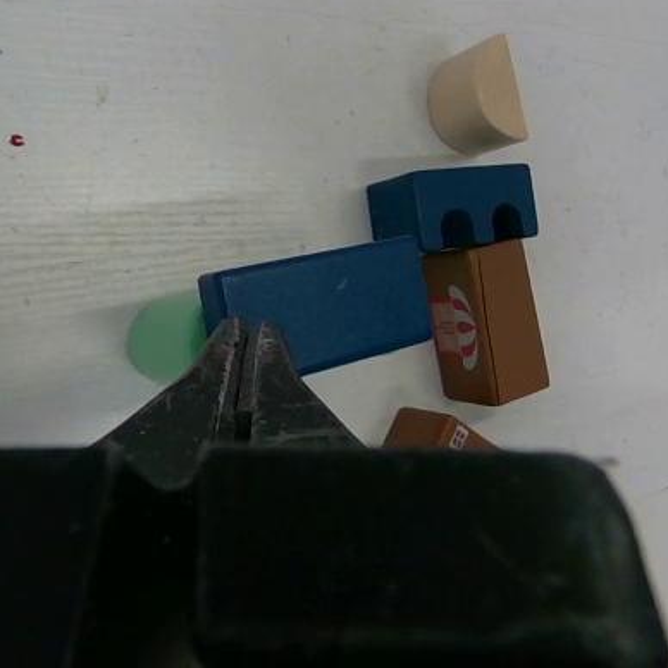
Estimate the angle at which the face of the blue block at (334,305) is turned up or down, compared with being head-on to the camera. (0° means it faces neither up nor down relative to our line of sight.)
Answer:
Up by 2 degrees.
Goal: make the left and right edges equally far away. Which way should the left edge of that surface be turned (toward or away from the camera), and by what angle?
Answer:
Turn it away from the camera by 30 degrees.
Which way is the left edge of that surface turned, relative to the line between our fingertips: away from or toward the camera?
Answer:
Toward.
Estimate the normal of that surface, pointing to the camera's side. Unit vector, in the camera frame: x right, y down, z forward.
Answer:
[0.50, 0.00, -0.86]
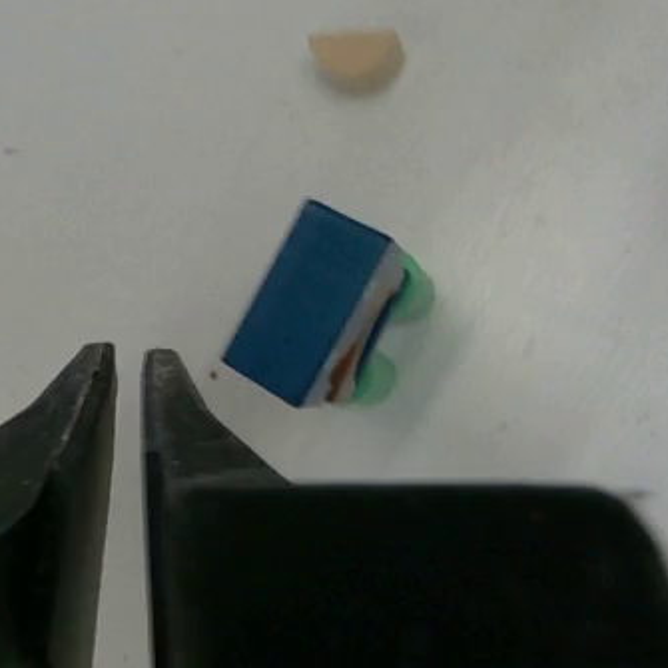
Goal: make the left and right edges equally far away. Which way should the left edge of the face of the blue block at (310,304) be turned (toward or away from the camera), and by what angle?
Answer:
Turn it toward the camera by 13 degrees.
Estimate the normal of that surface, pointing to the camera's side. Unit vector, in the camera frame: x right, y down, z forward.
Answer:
[-0.19, -0.06, -0.98]
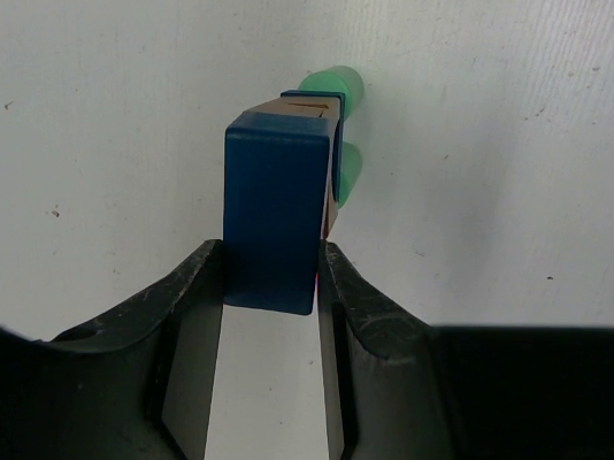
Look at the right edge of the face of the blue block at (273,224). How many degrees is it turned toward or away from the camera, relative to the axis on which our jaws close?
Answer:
Toward by 8 degrees.
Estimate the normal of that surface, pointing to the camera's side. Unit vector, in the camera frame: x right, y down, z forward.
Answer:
[-0.12, 0.39, -0.91]
